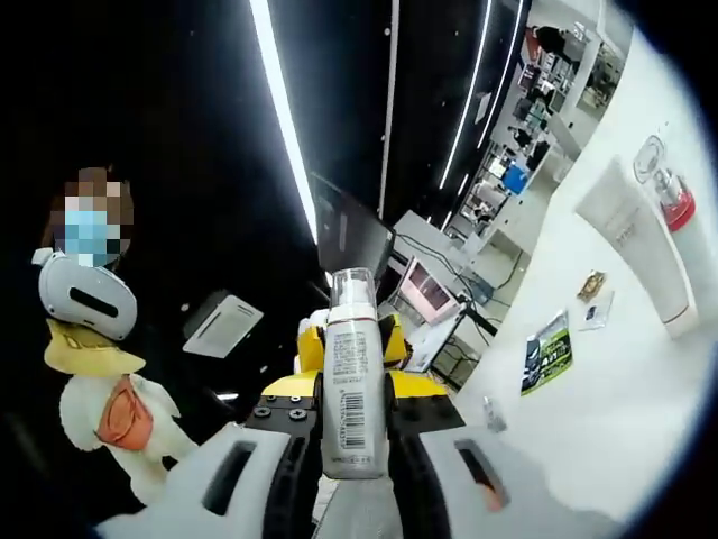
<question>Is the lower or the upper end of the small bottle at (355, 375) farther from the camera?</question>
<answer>upper</answer>
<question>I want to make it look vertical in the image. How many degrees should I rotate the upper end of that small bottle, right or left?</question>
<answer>0°</answer>
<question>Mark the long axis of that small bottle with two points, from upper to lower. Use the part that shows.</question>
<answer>(355, 268) and (355, 479)</answer>
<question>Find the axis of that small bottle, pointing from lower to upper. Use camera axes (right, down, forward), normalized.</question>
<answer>[-0.01, -0.73, 0.68]</answer>
